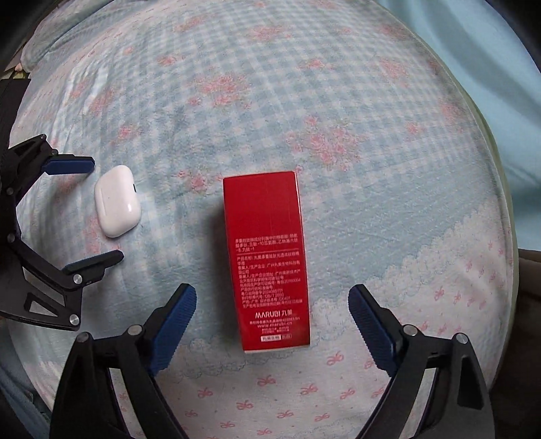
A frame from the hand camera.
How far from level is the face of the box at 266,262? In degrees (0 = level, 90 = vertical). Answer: 1 degree
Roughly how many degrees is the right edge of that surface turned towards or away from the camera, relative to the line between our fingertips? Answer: 2 degrees away
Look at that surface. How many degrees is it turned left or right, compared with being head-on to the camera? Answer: 1 degree right
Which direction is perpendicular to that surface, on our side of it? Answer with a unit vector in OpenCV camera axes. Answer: x=0.03, y=-0.08, z=-1.00
